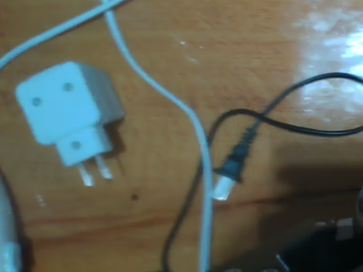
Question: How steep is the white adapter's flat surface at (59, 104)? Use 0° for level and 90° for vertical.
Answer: 2°

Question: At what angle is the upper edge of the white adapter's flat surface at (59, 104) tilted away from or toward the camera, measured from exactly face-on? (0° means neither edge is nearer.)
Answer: 1° toward the camera

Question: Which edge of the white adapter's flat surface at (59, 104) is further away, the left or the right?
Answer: the left edge

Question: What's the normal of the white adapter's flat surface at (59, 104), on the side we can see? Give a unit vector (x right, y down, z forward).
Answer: [-0.29, 0.08, -0.95]

